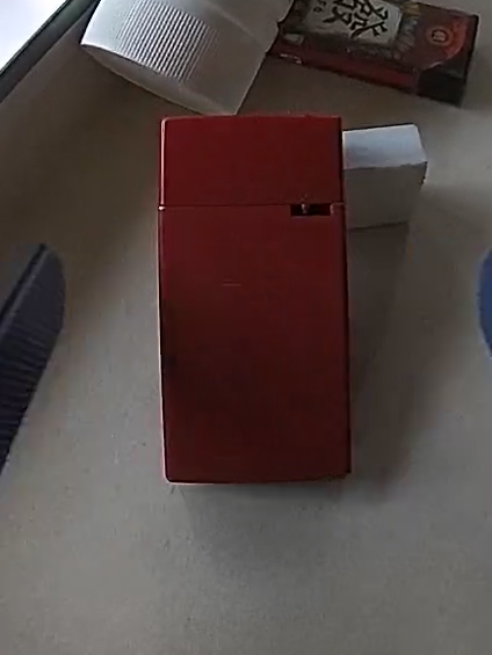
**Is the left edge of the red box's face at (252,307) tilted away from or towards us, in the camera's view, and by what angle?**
1° away

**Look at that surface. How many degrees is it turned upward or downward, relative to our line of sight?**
3° down

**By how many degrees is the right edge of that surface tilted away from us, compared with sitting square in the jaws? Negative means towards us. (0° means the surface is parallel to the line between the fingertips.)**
0

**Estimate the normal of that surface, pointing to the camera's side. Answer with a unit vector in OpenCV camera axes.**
[-0.02, 0.09, -1.00]

